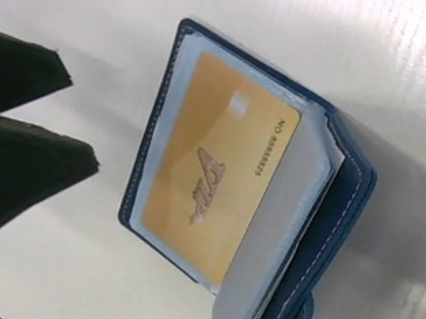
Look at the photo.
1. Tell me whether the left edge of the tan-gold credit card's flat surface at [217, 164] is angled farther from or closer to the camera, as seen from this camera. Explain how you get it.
Normal (right, down, forward): (-0.67, -0.01, -0.74)
Result: farther
